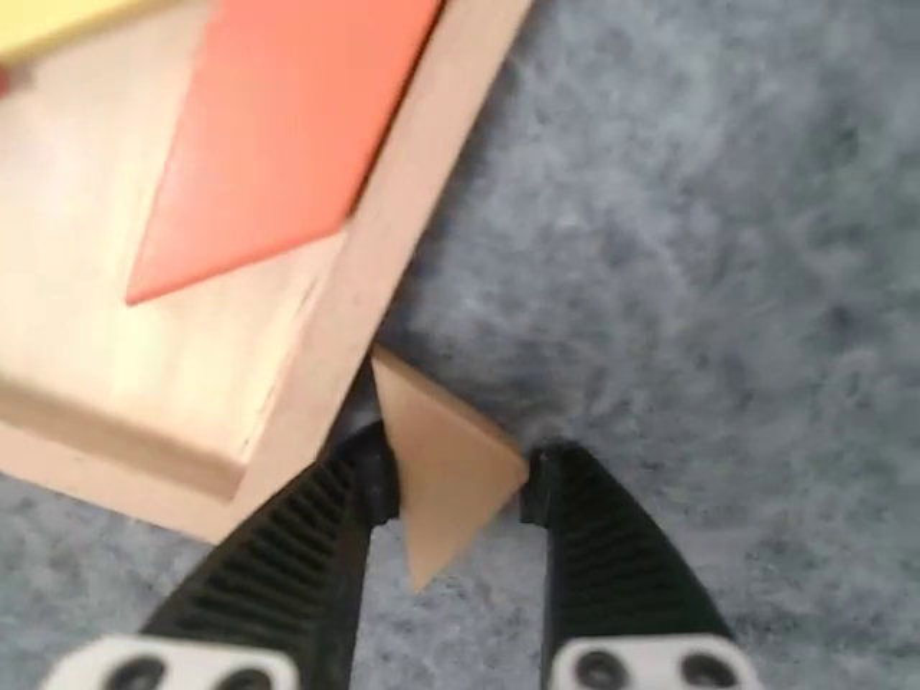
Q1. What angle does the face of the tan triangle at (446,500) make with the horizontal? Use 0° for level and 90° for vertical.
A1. 7 degrees.

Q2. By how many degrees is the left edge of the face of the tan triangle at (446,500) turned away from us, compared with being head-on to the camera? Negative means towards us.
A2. 1

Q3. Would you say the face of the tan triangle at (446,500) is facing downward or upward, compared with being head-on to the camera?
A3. Downward.

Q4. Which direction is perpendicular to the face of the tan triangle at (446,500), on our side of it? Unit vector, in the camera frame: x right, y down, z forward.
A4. (0.01, 0.51, -0.86)

